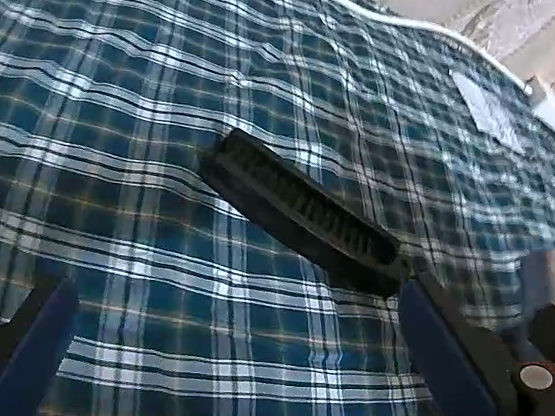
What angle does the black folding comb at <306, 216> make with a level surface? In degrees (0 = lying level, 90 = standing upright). 1°
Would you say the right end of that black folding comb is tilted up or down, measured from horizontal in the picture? down
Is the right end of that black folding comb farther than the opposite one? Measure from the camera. yes
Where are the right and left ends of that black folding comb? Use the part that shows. <400, 285> and <211, 146>
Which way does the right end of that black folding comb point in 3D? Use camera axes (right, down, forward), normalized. [0.80, 0.59, 0.15]
